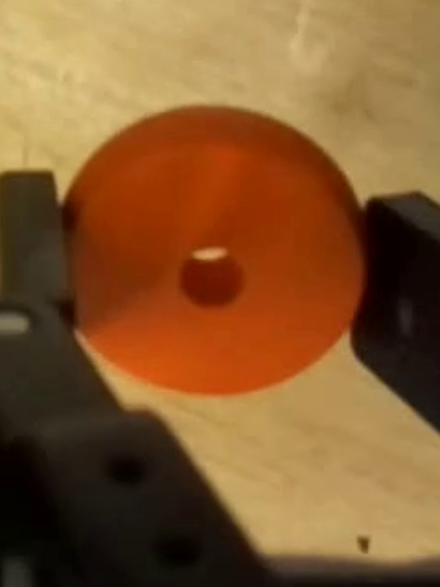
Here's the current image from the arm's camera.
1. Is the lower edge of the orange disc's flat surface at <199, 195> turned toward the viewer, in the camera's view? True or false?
false
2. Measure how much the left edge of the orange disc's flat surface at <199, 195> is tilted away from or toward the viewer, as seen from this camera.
5 deg toward the viewer
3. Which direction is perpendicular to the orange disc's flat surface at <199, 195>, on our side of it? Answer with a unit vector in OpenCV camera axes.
x=0.09, y=0.42, z=-0.90
